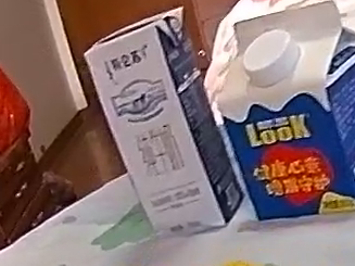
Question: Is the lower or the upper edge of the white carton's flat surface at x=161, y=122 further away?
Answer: Lower

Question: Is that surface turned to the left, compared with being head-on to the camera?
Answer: Yes

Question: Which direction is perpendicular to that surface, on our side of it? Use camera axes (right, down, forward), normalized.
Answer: [-0.40, 0.38, -0.83]

